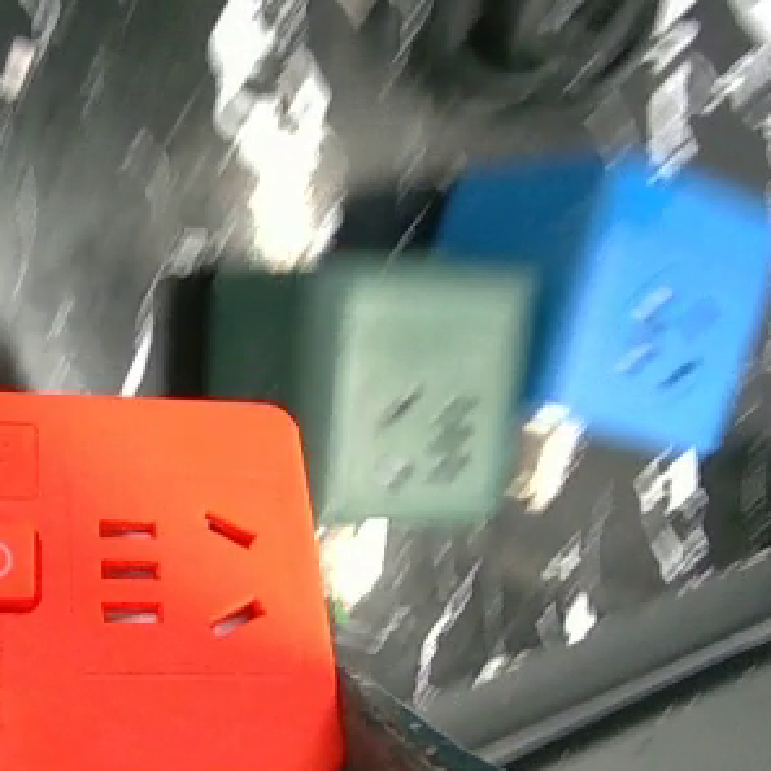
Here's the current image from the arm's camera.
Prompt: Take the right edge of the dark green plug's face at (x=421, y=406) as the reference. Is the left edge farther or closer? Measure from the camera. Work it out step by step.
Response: Normal (right, down, forward): [0.55, 0.11, -0.83]
Result: Closer.

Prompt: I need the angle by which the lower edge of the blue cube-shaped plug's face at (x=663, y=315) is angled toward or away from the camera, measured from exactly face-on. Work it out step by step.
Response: Normal (right, down, forward): [0.57, 0.11, -0.82]
Result: Away from the camera by 6°.

